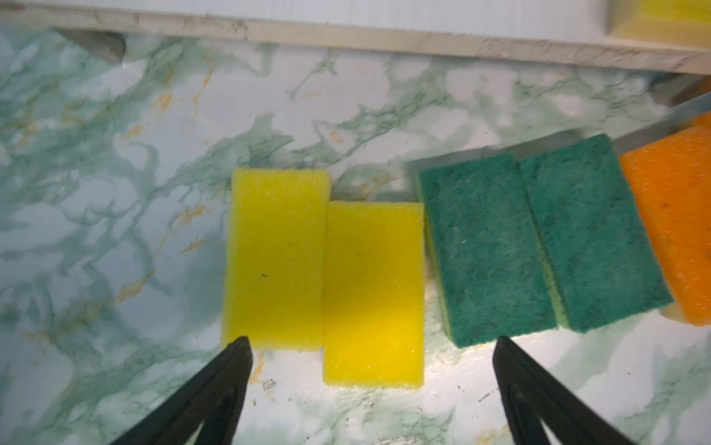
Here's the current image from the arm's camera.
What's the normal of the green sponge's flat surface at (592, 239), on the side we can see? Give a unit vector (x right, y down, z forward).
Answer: x=-0.08, y=-0.04, z=-1.00
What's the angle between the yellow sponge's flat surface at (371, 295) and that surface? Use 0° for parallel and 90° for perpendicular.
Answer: 1 degree.
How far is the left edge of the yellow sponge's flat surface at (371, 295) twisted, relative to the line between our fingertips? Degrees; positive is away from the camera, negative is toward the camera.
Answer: 1
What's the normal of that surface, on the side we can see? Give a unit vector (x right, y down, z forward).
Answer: x=-0.07, y=-0.05, z=-1.00
